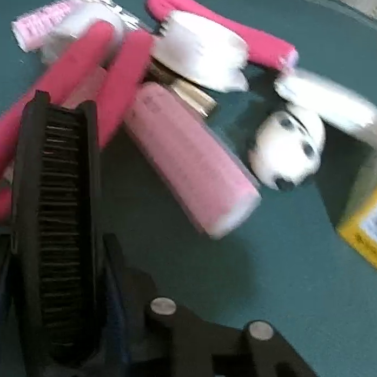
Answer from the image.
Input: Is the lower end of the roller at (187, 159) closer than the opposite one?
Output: Yes
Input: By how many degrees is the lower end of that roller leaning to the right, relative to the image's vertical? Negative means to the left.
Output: 38
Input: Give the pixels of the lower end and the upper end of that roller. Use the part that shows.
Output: (237, 227) and (133, 93)
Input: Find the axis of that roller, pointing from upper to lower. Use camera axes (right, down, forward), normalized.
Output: (0.57, 0.77, -0.30)
